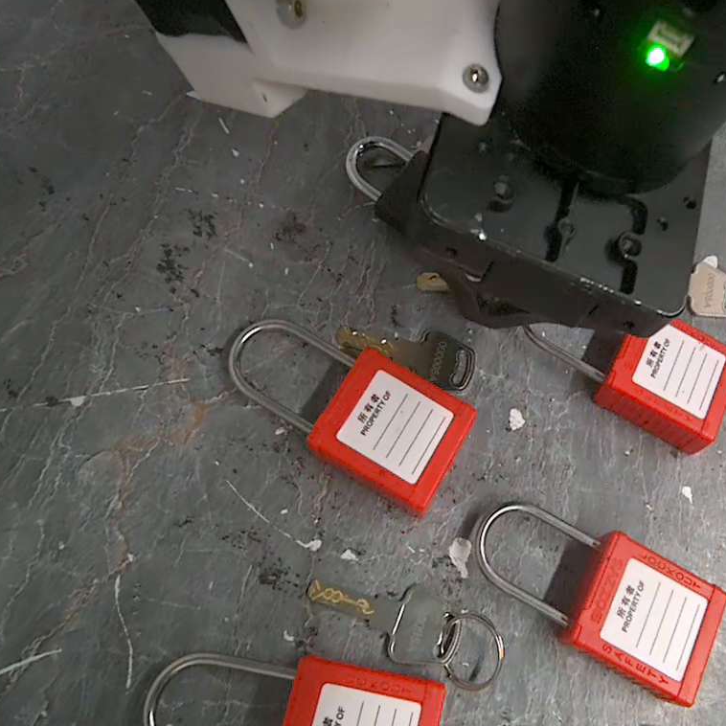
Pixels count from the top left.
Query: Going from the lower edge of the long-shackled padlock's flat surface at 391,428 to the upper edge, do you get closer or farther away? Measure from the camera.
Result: Farther away.
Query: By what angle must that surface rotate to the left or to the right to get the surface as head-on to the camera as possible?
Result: Turn it 1 degree right.
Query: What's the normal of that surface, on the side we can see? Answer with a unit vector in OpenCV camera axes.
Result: [-0.06, -0.37, -0.93]
